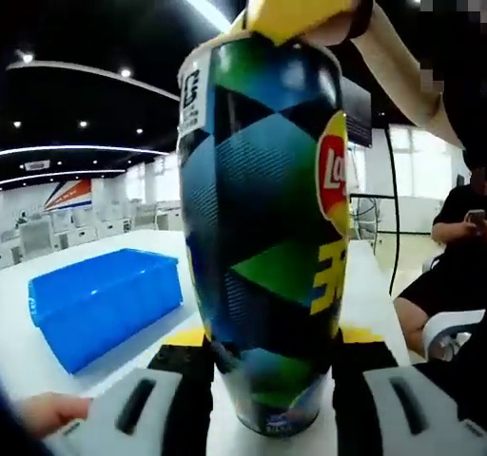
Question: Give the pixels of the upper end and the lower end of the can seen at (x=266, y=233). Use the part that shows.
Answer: (x=256, y=30) and (x=281, y=436)

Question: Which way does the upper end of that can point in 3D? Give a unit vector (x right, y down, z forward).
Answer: x=-0.08, y=-0.98, z=-0.19

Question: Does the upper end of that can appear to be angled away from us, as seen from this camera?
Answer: no

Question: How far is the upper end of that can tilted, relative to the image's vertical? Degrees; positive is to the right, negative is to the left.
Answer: -4

